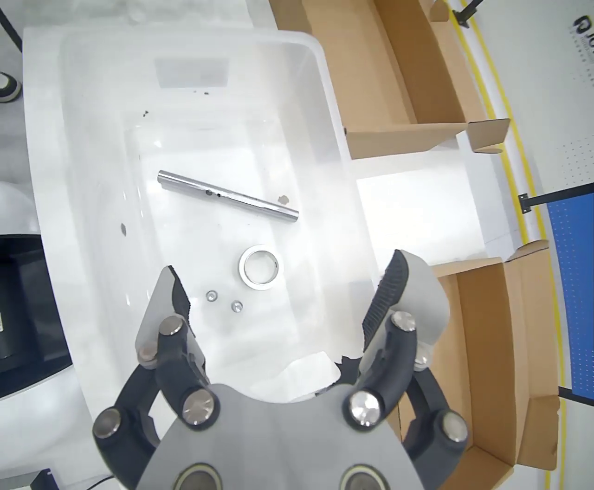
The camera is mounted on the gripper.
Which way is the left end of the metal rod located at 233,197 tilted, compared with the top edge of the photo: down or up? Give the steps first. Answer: Ends: left 157,176; right 298,216
Result: Up
